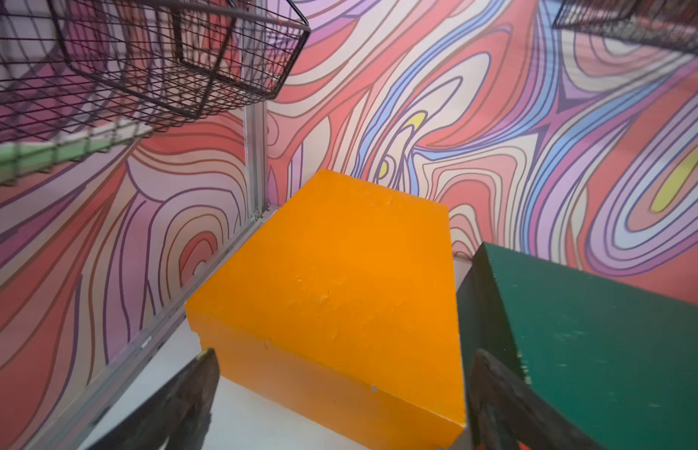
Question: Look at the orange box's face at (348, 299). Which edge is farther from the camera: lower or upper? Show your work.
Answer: Normal (right, down, forward): (0.16, -0.81, -0.57)
Result: upper

